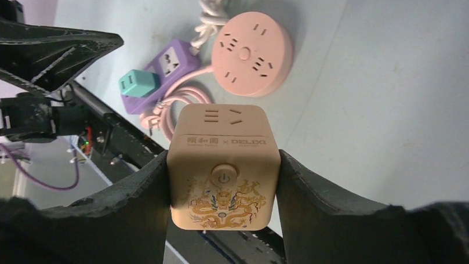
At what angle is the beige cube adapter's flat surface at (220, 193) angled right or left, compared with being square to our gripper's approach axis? 3 degrees right
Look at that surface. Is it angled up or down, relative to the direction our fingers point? Up
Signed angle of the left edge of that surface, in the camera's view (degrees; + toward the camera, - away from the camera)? 1
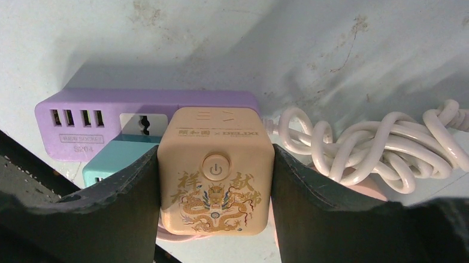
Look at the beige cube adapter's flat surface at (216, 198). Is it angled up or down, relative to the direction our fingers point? Up
